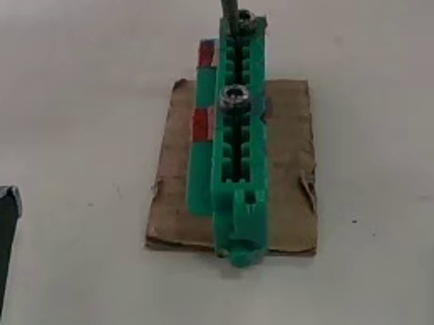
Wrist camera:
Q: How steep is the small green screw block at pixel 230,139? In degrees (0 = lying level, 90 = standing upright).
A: 13°
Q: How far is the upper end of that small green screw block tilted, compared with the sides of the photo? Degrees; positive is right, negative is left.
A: 0
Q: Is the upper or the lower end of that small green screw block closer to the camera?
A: the lower end
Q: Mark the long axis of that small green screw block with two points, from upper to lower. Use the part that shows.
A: 231,10 and 229,266
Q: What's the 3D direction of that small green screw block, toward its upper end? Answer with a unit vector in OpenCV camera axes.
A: x=0.02, y=-0.86, z=0.51
